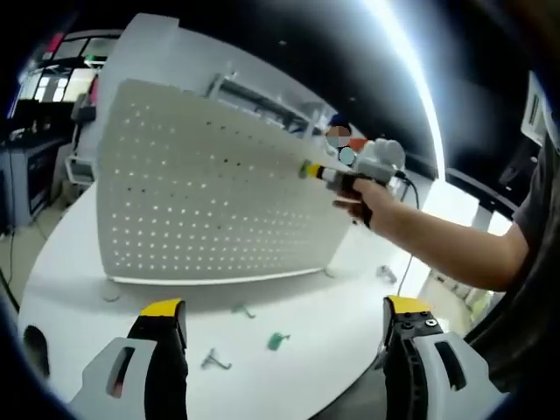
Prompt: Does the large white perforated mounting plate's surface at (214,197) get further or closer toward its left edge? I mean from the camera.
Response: Closer.

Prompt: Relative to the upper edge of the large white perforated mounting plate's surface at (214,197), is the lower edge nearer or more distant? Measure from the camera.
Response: More distant.

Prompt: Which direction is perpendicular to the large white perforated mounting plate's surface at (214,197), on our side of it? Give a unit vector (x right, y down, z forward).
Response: x=0.54, y=0.42, z=-0.72

